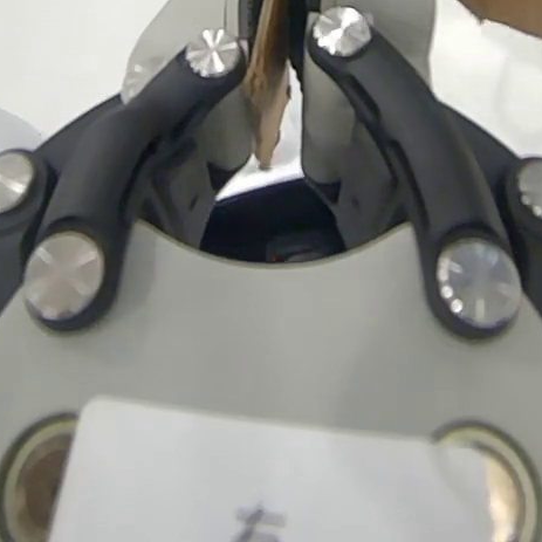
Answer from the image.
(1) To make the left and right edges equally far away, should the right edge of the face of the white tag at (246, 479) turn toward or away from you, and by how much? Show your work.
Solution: Normal (right, down, forward): [-0.02, -0.34, -0.94]
Result: Turn it 3° away from me.
